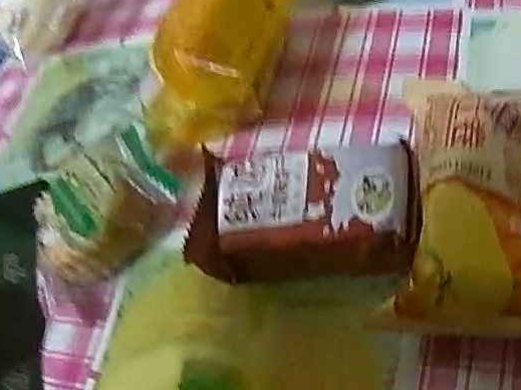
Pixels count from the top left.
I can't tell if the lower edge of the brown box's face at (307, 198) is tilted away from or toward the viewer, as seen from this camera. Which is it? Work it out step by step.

Normal (right, down, forward): [-0.35, -0.57, -0.75]
Result: toward

